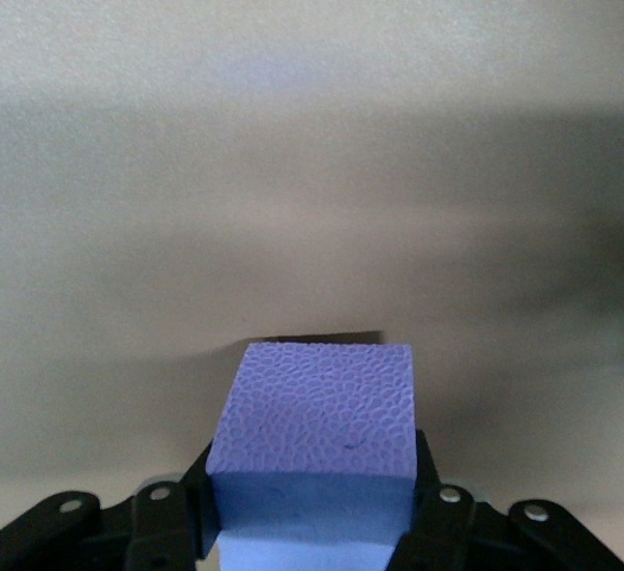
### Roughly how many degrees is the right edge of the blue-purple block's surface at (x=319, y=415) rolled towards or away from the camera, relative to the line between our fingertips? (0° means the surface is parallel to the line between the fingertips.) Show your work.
Normal (right, down, forward): (-0.07, -0.84, -0.55)
Line between the fingertips: (1.00, -0.02, -0.08)
Result: 0 degrees

